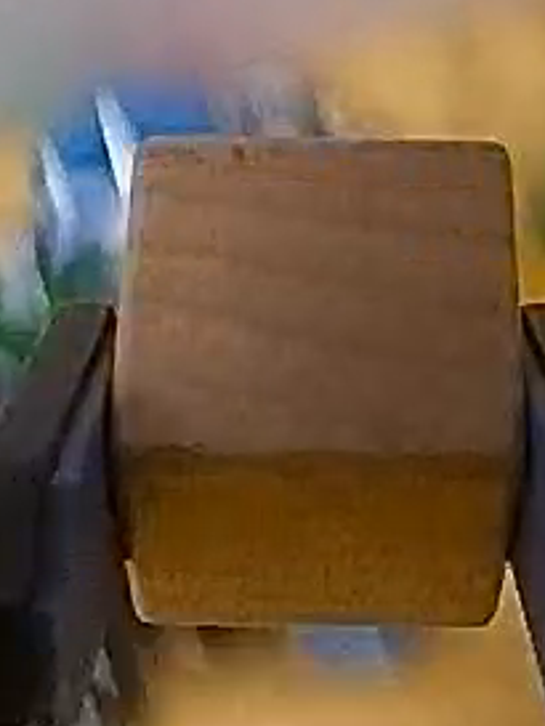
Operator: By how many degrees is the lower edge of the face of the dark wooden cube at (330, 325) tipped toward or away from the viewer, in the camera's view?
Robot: toward the viewer by 36 deg
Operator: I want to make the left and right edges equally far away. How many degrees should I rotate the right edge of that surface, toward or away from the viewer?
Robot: turn it away from the viewer by 2 deg
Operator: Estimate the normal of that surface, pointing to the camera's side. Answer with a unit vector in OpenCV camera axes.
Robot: [-0.05, -0.57, -0.82]
